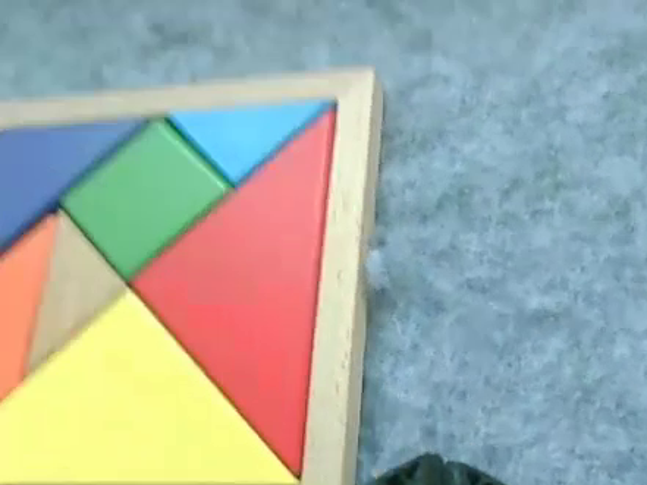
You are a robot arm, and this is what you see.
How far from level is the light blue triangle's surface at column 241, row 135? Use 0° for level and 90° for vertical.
2 deg.
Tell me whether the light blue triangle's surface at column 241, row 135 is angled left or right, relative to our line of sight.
Left.
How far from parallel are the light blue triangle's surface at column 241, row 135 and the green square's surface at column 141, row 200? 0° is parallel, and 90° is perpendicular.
1 deg.
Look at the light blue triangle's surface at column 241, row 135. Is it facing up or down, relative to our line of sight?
Up.
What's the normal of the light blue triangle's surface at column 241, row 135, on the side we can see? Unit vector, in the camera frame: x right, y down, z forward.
(-0.35, -0.46, -0.81)
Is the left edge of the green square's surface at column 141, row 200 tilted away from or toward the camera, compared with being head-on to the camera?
Away from the camera.
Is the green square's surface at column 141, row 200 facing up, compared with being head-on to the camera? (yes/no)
Yes.
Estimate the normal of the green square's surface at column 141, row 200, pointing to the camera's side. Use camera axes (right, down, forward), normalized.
(-0.35, -0.44, -0.82)
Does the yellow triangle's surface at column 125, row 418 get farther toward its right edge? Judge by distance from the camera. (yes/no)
No.
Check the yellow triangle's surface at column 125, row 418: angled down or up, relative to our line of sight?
Up.
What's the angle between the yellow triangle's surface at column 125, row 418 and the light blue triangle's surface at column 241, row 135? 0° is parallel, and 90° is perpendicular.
3 deg.
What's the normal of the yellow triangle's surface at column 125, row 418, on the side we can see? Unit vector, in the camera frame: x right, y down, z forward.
(-0.36, -0.42, -0.83)
